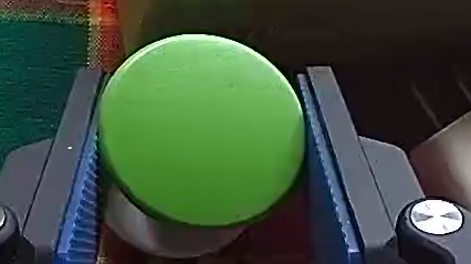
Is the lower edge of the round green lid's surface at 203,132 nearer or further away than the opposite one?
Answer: nearer
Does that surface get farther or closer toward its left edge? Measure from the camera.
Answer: closer
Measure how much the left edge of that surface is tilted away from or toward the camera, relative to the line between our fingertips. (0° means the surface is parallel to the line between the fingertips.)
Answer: 8 deg toward
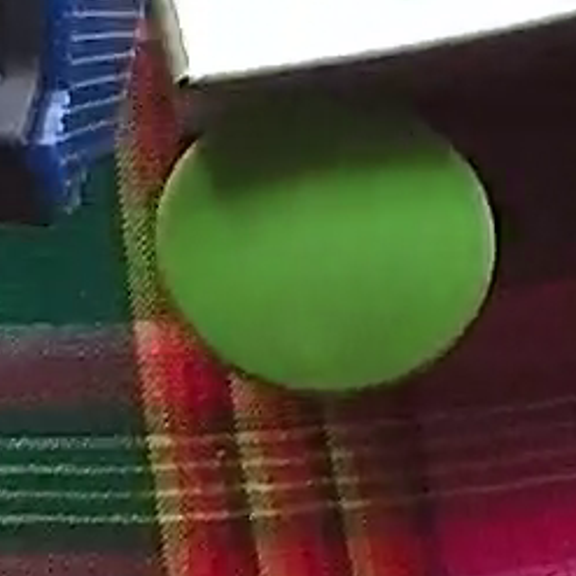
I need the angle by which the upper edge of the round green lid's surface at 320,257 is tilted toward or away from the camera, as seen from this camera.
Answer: 2 deg away
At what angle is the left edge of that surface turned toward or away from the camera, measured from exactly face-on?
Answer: 5 deg toward
